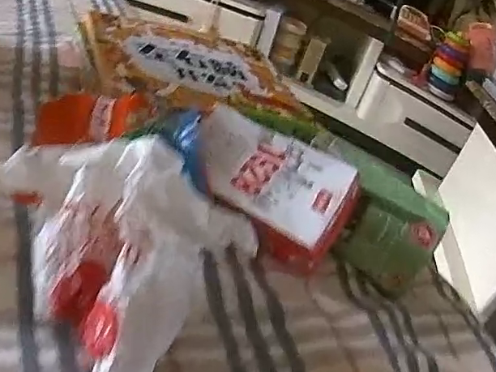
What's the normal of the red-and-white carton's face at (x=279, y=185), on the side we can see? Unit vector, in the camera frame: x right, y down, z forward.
[-0.08, -0.54, -0.84]

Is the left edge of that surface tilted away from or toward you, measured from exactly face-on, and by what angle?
2° away

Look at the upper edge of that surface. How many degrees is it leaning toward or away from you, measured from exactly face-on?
33° away

